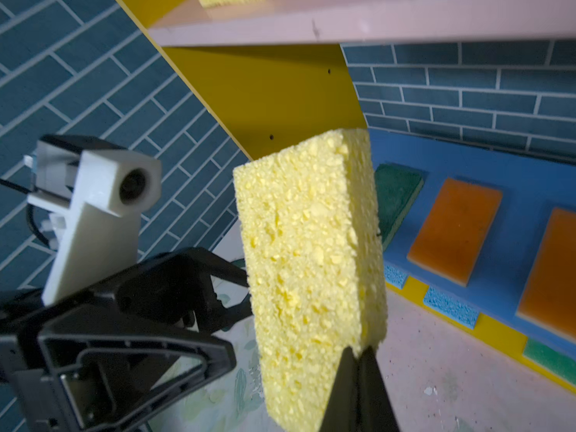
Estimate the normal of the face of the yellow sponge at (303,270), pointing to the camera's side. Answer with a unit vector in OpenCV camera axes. (-0.79, 0.10, -0.61)
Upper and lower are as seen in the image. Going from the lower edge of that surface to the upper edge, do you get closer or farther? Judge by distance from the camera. Closer.
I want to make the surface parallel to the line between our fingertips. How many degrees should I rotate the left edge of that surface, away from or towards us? Turn it towards us by 38 degrees.
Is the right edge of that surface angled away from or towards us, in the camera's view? Towards.
